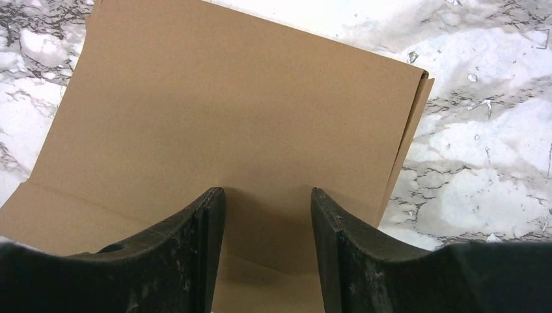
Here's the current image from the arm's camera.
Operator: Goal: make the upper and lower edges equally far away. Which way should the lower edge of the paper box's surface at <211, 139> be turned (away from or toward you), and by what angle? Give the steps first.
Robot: Normal (right, down, forward): x=-0.05, y=-0.05, z=-1.00
Result: turn it 7° away from me
